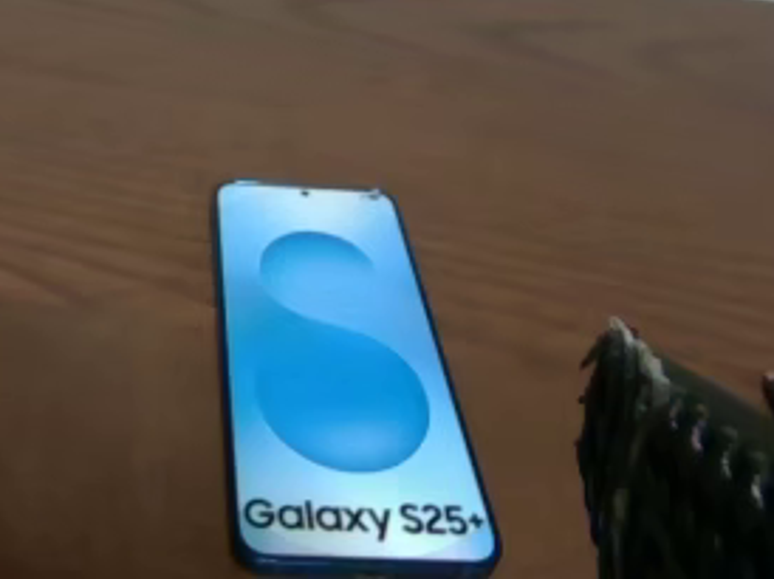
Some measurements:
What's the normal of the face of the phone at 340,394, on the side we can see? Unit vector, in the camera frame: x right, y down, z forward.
x=0.22, y=-0.70, z=-0.68
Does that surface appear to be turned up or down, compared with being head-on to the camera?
up
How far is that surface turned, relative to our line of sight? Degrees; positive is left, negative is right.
-14
